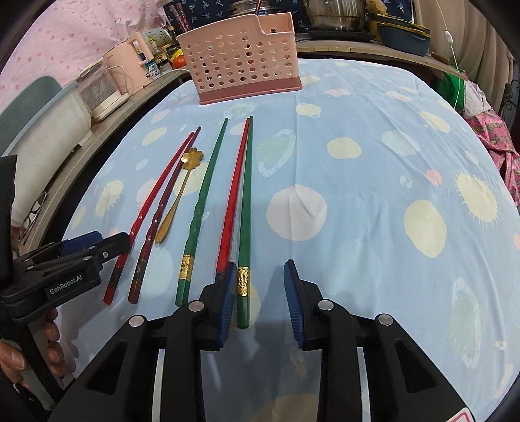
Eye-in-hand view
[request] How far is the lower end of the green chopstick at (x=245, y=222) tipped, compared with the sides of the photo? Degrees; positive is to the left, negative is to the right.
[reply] 2
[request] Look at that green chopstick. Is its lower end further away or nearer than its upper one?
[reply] nearer
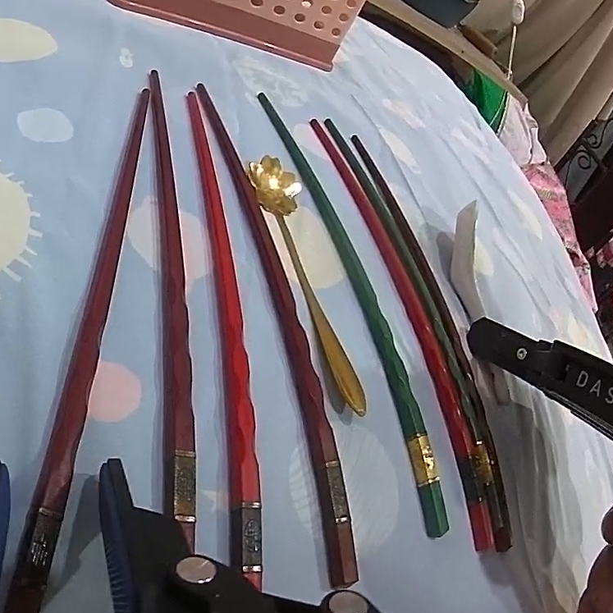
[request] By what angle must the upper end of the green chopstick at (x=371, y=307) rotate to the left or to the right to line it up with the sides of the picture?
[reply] turn it 22° right
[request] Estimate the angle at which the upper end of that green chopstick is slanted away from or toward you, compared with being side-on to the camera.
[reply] 29° away
